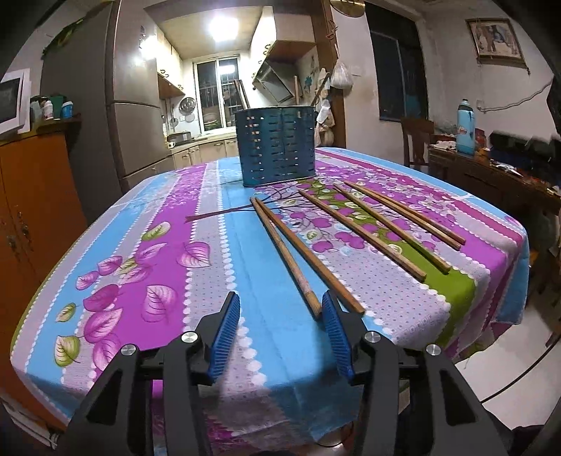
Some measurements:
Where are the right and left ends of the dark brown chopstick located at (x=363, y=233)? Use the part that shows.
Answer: (x=425, y=279) and (x=298, y=190)
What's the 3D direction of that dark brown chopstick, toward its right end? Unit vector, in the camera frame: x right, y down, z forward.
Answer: [0.35, 0.41, -0.84]
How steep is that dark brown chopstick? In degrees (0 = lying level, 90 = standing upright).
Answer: 0 degrees
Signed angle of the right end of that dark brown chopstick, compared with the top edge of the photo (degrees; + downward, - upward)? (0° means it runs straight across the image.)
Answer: 35
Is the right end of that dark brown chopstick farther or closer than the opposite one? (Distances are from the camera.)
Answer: closer
